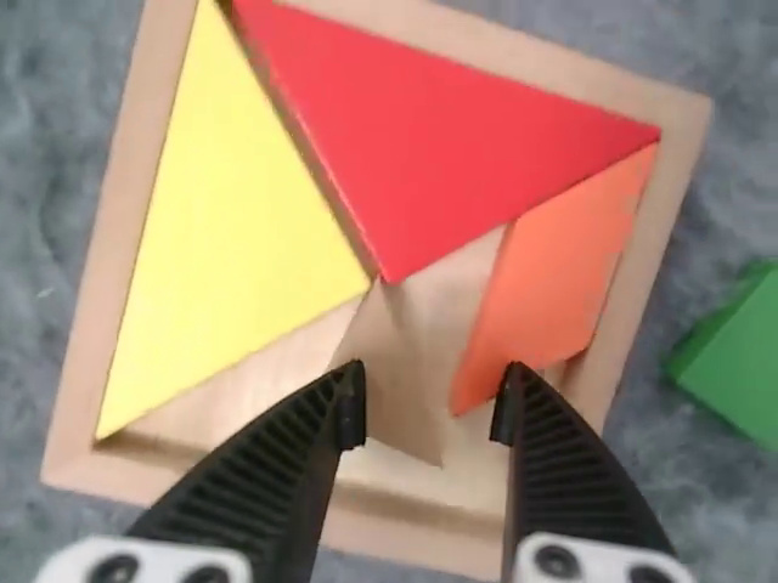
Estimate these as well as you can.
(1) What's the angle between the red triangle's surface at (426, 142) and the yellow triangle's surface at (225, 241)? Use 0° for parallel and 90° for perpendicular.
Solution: 2°
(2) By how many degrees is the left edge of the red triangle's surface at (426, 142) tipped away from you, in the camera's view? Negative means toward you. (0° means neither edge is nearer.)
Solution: -8
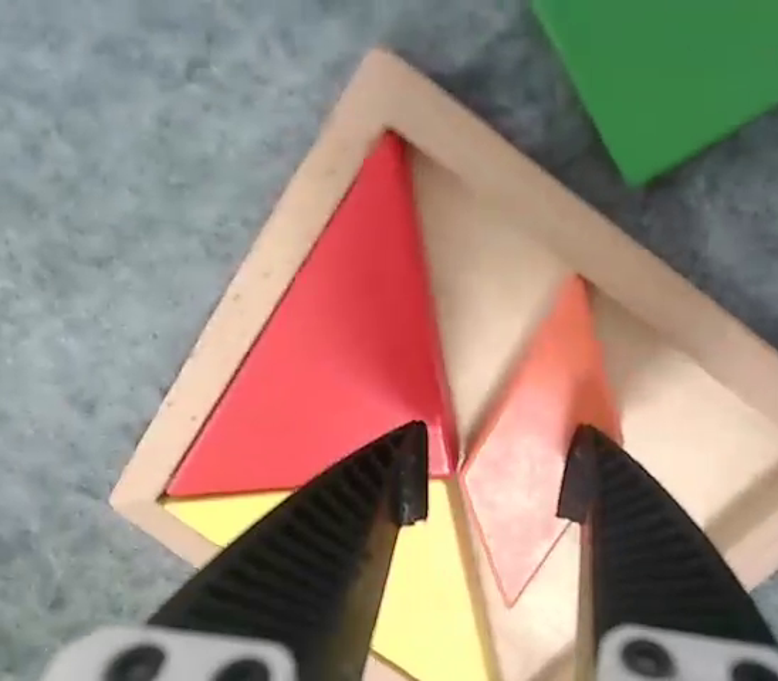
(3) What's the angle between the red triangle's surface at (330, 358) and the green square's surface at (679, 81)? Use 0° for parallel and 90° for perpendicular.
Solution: 2°
